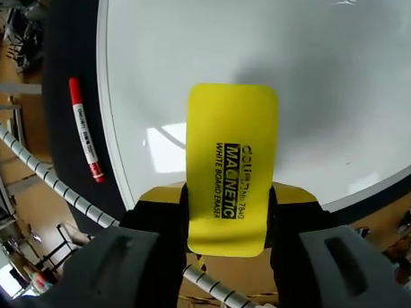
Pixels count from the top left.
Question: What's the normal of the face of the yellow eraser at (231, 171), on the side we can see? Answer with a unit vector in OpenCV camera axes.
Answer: (-0.13, 0.17, -0.98)

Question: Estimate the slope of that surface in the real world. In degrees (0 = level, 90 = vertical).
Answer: 7 degrees

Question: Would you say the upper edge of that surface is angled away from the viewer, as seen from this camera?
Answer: no

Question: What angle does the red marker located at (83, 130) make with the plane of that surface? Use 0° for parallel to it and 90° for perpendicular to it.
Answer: 5 degrees

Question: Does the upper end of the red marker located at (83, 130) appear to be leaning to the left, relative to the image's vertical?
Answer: yes

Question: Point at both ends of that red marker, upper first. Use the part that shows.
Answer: (73, 77) and (100, 182)

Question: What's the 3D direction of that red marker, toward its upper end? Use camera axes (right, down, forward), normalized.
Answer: (-0.31, -0.93, -0.21)

